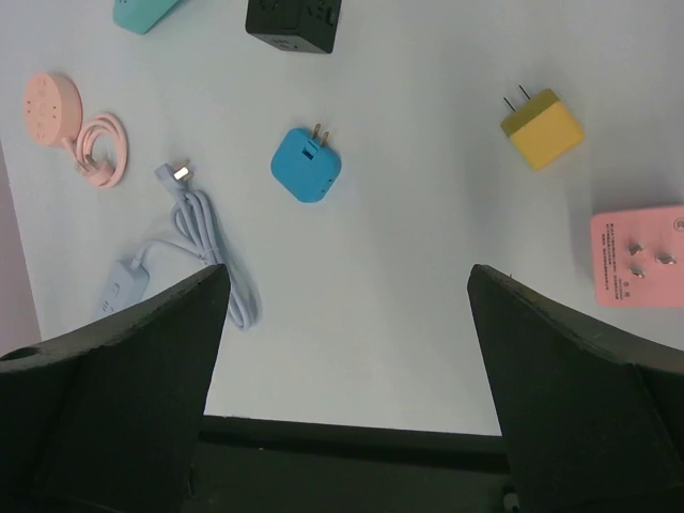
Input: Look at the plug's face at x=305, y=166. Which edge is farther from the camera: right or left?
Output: The left edge
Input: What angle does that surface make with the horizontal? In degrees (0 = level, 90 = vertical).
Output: 3°
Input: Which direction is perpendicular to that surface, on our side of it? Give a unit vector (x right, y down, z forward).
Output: x=-0.46, y=0.03, z=-0.89
